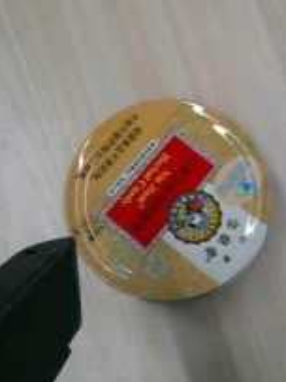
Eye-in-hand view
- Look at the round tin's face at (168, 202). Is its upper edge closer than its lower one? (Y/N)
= N
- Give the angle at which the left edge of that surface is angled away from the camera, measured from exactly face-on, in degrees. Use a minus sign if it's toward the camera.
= 5
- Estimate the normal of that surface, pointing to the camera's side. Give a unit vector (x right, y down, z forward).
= x=-0.14, y=-0.26, z=-0.95
